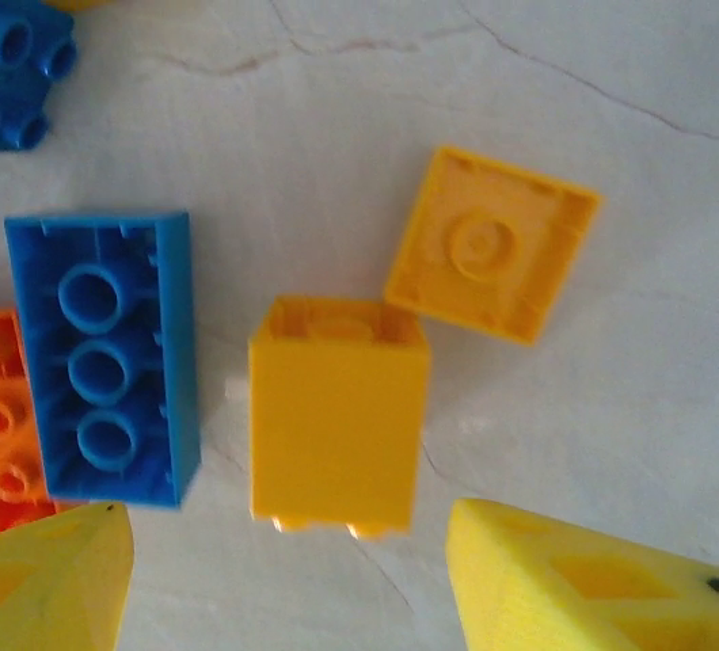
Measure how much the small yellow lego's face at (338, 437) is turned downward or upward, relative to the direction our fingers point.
up by 9 degrees
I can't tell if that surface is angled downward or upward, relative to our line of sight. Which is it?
down
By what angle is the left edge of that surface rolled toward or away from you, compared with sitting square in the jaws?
away by 6 degrees
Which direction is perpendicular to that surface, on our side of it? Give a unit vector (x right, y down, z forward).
(0.03, 0.29, -0.96)
